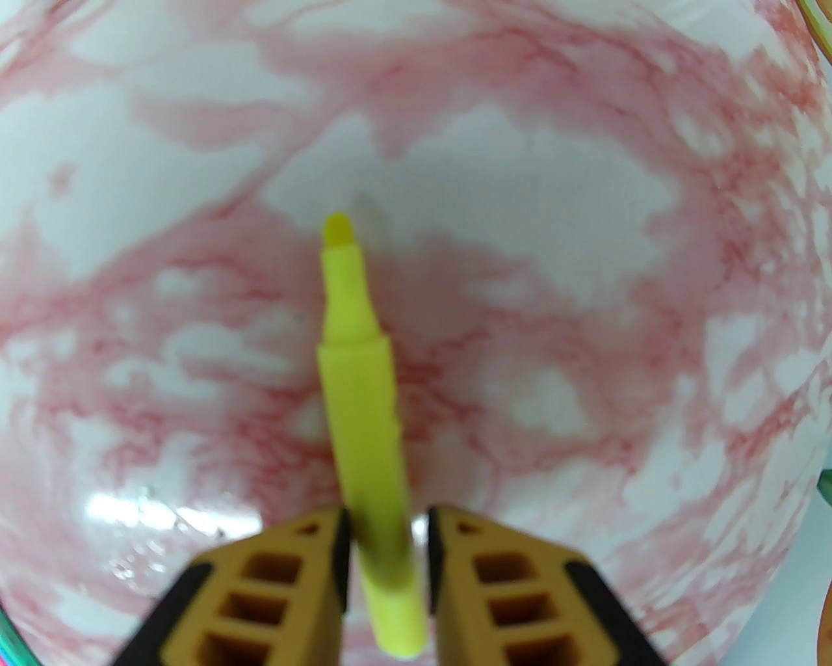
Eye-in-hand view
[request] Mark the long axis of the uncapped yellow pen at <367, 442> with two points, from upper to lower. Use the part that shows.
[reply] <336, 214> and <405, 658>
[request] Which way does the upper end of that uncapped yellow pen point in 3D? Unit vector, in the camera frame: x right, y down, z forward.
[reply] x=-0.12, y=-0.99, z=-0.12
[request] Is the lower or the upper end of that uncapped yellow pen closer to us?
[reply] The upper end.
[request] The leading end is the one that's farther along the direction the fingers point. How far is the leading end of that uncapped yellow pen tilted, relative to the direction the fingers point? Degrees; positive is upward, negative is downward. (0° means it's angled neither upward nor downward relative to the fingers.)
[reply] 67
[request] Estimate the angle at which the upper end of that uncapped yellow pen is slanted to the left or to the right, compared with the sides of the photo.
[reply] 9 degrees to the left.
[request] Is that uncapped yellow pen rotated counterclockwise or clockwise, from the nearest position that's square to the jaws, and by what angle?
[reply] 7 degrees counterclockwise.
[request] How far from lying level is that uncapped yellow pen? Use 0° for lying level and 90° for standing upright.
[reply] 3 degrees.
